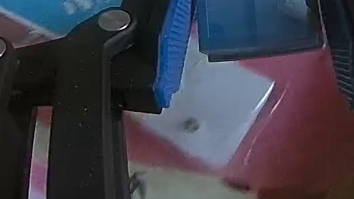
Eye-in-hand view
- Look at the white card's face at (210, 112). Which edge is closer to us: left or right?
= right
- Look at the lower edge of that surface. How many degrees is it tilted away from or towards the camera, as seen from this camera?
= 4° away
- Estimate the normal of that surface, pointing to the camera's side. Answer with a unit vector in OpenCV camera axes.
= x=-0.24, y=0.04, z=-0.97
